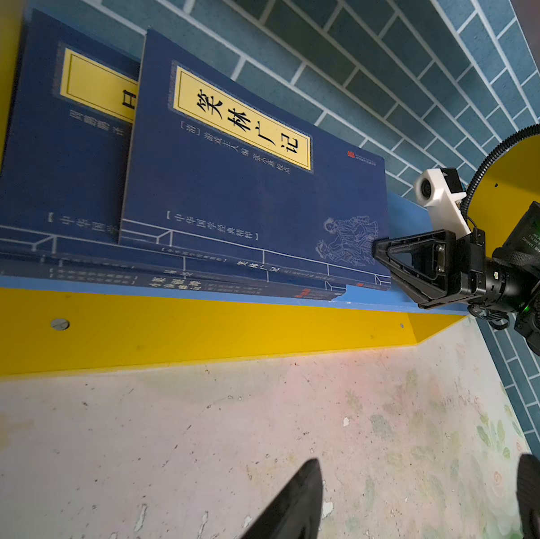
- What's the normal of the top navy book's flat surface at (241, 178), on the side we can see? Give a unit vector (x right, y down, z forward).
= [0.37, -0.31, -0.88]
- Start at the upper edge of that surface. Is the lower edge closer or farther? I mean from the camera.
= closer
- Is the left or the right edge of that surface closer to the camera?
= left
